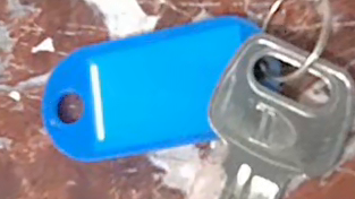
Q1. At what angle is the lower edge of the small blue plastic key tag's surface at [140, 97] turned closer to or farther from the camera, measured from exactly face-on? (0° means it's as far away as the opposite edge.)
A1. 10 degrees closer to the camera

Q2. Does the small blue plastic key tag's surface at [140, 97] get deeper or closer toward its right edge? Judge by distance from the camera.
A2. closer

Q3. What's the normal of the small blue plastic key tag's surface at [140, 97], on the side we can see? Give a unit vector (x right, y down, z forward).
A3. x=-0.32, y=-0.15, z=-0.93

